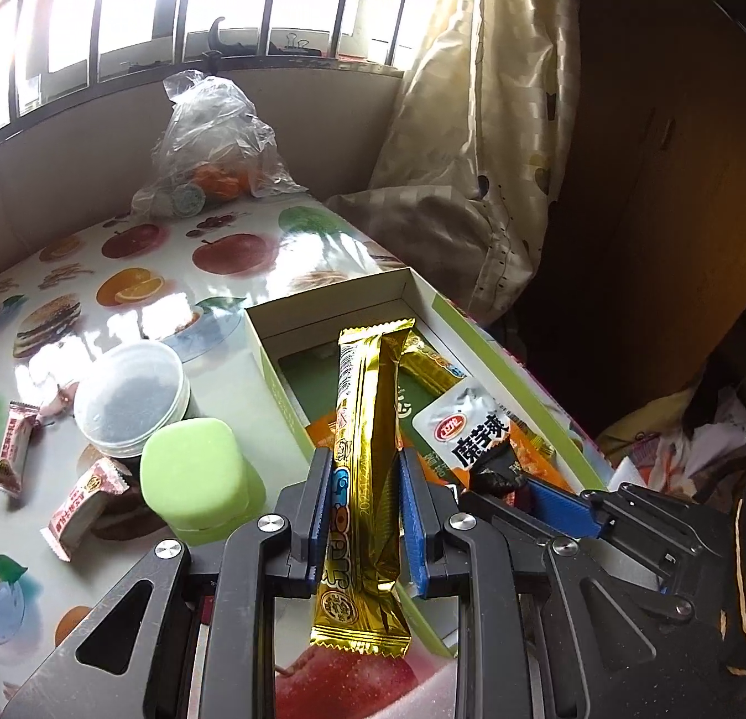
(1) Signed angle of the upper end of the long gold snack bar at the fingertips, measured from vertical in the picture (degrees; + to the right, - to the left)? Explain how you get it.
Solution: Ends: upper (369, 318); lower (359, 656)
Result: 2
